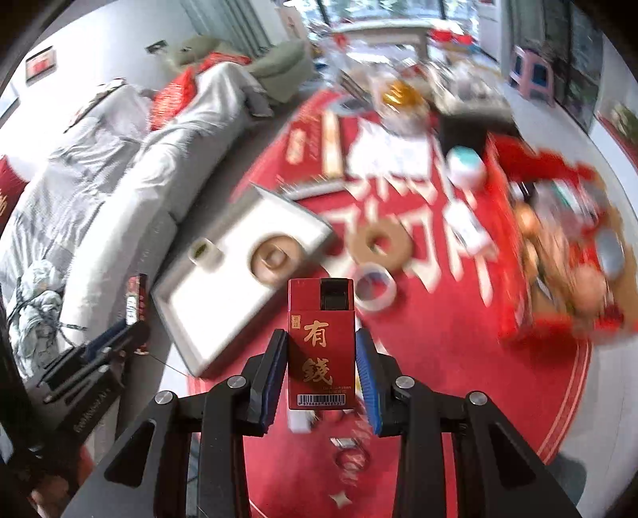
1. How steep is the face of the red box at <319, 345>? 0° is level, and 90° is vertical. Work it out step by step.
Normal (right, down, forward): x=0.00, y=-0.30, z=-0.96
Up: x=-0.27, y=-0.50, z=-0.83
Result: 21 deg
